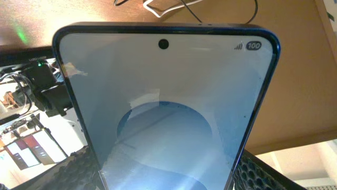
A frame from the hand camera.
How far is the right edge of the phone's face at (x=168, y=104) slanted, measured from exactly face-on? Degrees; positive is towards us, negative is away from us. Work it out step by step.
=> Normal (right, down, forward): x=-0.04, y=0.51, z=-0.86
Result: 3
